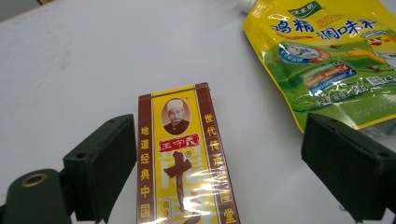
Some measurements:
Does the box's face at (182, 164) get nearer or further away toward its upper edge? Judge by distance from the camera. further away
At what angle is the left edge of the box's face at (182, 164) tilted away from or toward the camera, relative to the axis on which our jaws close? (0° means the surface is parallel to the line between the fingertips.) 6 degrees away
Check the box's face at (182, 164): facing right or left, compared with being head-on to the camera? left
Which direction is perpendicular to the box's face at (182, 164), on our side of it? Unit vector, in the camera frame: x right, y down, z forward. [-0.11, -0.55, -0.83]
